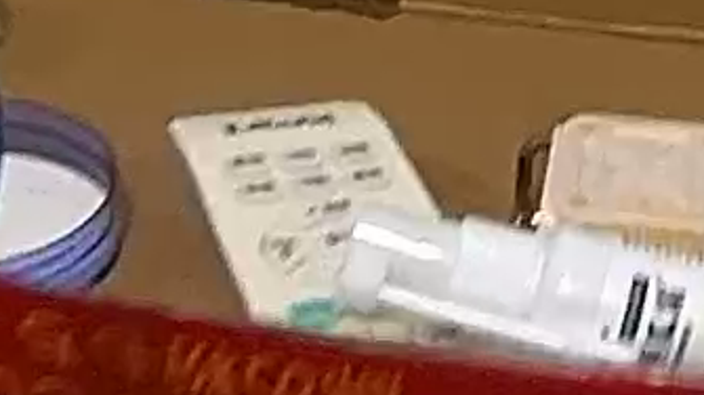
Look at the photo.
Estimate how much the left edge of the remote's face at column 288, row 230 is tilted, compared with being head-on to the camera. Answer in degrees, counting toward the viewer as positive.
4
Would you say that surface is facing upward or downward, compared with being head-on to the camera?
up
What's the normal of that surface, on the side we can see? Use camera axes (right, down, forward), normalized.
x=0.07, y=-0.76, z=-0.64
